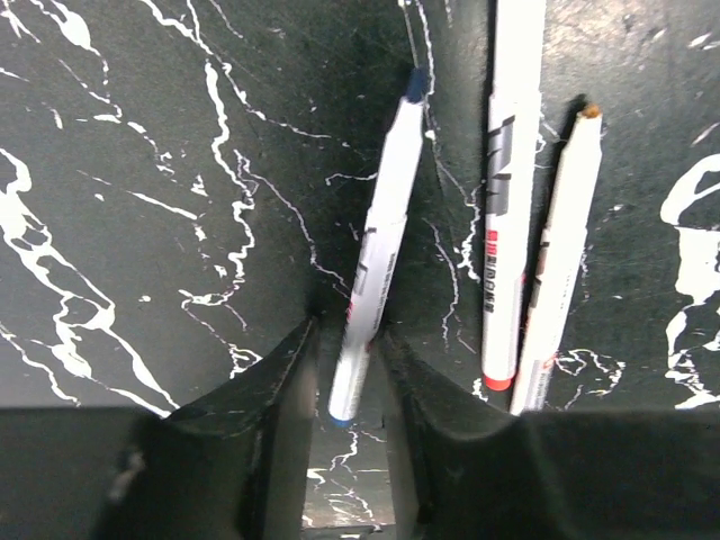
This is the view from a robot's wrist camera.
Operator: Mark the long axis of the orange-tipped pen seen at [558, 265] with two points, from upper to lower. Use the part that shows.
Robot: [592, 104] and [525, 417]
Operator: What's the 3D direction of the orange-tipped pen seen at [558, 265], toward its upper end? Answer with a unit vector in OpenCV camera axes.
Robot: x=-0.11, y=-0.78, z=-0.61
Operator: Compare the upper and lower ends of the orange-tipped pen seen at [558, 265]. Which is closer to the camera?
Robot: the upper end
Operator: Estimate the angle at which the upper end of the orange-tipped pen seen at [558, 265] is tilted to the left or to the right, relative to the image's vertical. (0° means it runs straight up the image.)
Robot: 12° to the right
